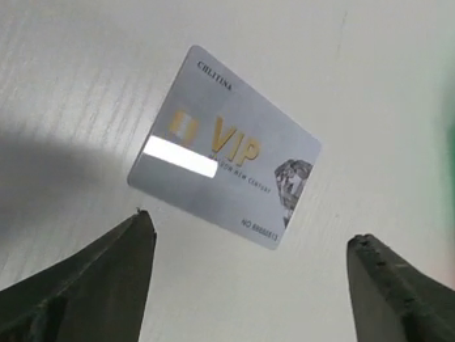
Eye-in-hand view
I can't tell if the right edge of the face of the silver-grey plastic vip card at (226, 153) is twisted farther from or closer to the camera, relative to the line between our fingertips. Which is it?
farther
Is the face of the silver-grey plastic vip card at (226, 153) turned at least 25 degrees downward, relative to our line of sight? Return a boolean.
false
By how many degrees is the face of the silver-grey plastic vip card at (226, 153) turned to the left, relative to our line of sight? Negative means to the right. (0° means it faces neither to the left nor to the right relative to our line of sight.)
-41
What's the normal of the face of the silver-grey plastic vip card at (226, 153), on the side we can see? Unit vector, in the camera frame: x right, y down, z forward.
(0.64, 0.21, -0.74)
